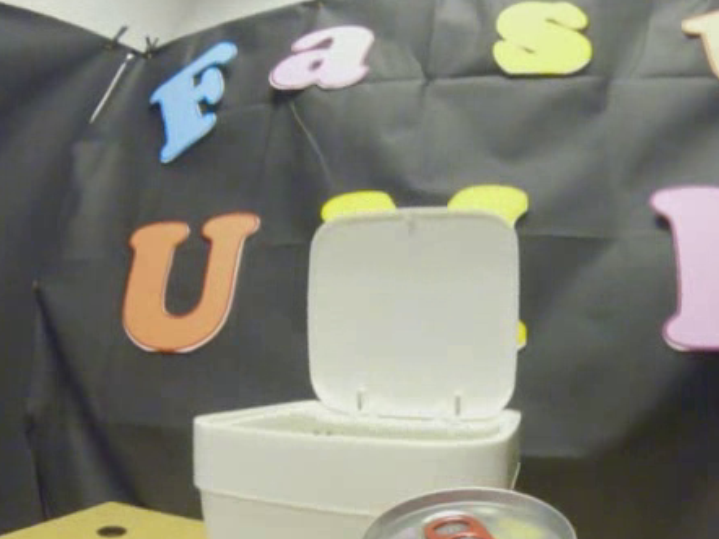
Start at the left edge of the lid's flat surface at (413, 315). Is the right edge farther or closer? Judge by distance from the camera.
closer
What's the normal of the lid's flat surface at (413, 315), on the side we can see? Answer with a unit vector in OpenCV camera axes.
x=-0.41, y=-0.15, z=-0.90
